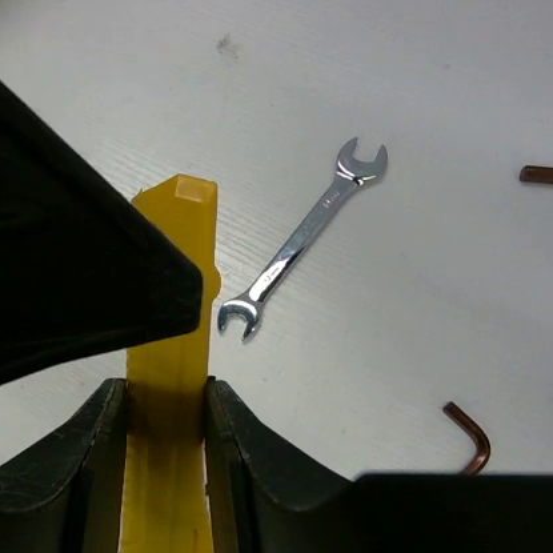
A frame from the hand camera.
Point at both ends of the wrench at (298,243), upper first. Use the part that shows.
(377,141) and (226,335)
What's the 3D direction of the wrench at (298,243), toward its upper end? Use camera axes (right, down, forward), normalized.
(0.59, -0.77, 0.25)
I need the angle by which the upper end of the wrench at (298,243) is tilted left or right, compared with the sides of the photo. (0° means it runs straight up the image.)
38° right
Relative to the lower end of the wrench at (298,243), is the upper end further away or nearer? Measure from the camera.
further away
